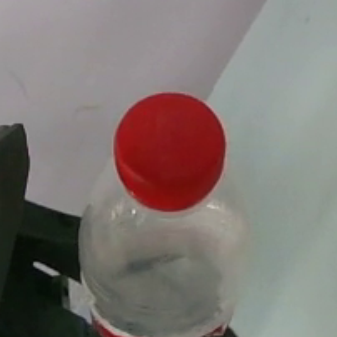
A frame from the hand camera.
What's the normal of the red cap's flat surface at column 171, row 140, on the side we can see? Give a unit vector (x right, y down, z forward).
[-0.04, -0.29, -0.96]

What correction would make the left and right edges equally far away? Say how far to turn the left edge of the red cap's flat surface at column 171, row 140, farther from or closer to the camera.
turn it closer to the camera by 2°

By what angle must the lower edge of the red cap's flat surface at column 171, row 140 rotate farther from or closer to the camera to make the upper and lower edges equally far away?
turn it farther from the camera by 19°

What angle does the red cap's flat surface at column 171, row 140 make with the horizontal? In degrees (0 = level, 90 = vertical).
51°

